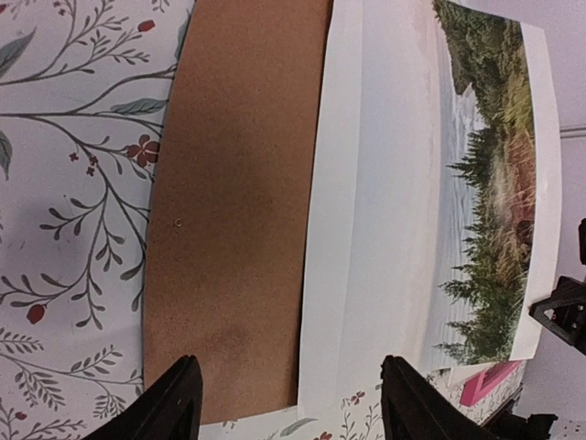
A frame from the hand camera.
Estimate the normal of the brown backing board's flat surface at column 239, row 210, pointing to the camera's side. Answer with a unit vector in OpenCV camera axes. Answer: [0.55, 0.03, -0.83]
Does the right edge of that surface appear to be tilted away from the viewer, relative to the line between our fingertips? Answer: yes
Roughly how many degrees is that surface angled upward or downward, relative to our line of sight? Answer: 0 deg
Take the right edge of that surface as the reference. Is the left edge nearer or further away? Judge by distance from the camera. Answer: nearer
